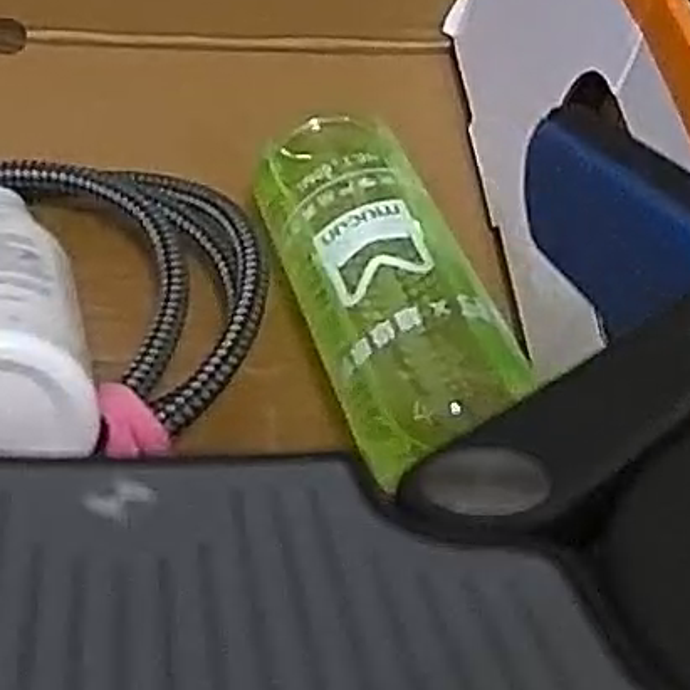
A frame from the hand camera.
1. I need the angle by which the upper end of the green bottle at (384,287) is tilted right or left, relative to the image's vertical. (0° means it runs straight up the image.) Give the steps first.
Ends: upper (304,121); lower (462,451)
Result: left by 26 deg
